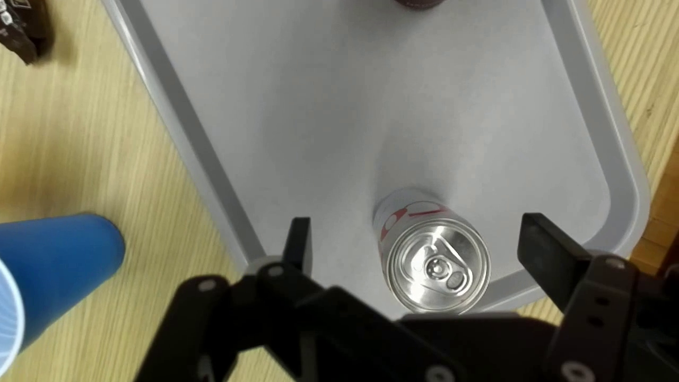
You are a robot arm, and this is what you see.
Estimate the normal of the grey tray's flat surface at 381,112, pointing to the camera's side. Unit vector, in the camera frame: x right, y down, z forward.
[0.00, 0.14, -0.99]
